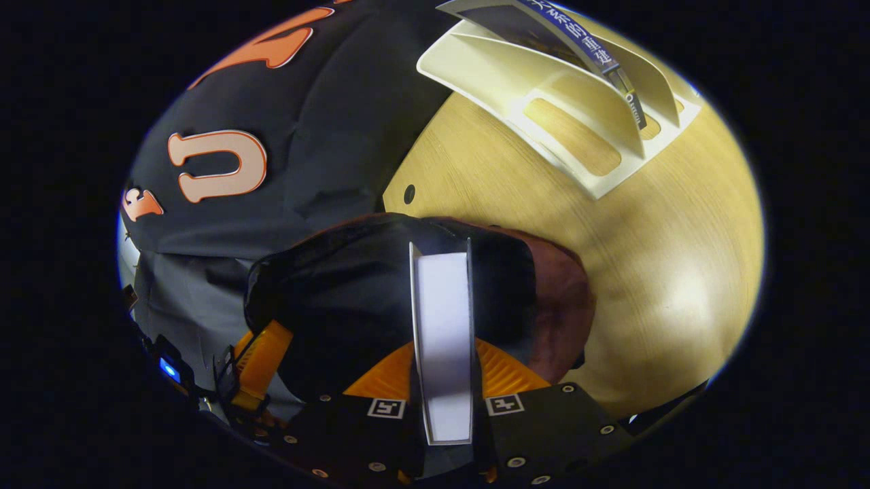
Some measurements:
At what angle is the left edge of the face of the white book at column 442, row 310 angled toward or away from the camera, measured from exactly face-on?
away by 4 degrees
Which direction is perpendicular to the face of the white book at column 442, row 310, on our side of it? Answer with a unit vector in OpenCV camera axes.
[-0.11, -0.18, -0.98]
